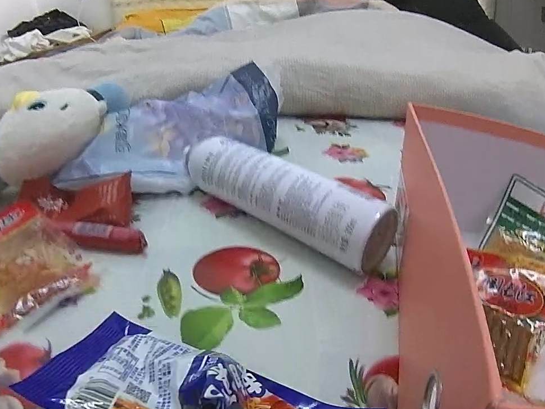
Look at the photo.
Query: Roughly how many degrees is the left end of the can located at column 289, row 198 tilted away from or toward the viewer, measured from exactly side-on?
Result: 36 deg away from the viewer
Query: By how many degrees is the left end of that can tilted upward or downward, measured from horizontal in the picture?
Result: 28 deg upward
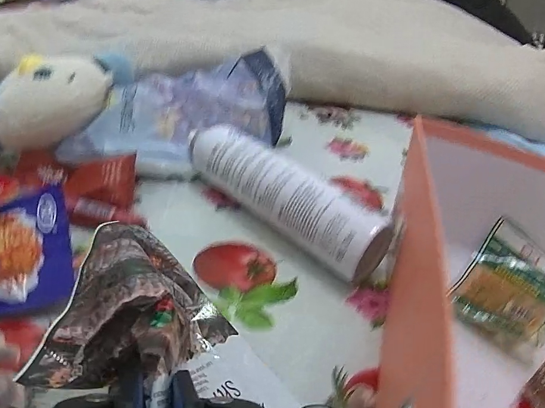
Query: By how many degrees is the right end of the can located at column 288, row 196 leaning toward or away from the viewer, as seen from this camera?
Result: 32 deg toward the viewer
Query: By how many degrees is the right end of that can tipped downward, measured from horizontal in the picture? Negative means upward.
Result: 35
